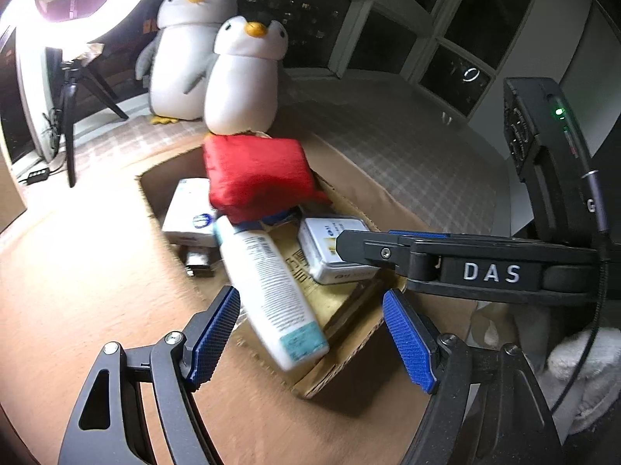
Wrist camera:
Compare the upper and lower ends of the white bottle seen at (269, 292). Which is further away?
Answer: upper
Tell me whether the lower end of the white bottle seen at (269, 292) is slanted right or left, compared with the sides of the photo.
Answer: right
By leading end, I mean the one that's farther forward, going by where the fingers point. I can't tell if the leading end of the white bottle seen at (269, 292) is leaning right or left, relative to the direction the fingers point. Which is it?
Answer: left
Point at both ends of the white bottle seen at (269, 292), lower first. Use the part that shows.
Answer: (313, 368) and (231, 213)
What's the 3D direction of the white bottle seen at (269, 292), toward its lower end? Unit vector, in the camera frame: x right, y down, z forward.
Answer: [0.50, 0.73, -0.47]
